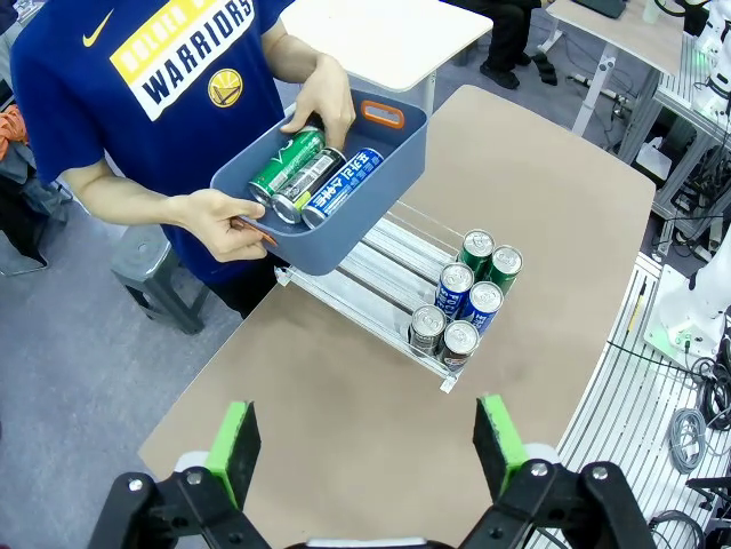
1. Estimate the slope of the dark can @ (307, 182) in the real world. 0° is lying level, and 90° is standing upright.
0 degrees
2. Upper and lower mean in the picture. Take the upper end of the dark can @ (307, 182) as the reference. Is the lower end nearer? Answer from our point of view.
yes
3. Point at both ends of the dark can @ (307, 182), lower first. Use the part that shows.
(276, 214) and (338, 150)
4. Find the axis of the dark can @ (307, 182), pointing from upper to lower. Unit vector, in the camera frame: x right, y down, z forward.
(-0.58, 0.74, -0.34)
